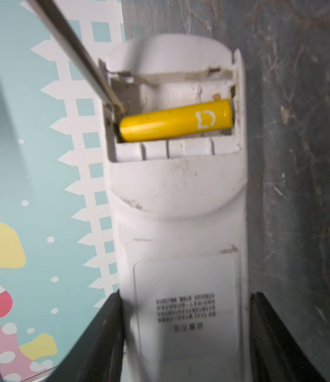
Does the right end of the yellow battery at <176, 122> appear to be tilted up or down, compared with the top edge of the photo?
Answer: Up
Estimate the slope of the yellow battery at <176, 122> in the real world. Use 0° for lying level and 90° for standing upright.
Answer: 66°
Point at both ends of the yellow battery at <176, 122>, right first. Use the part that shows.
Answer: <232, 112> and <120, 133>
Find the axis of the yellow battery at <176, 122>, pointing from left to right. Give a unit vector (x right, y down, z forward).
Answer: x=0.97, y=-0.15, z=-0.17
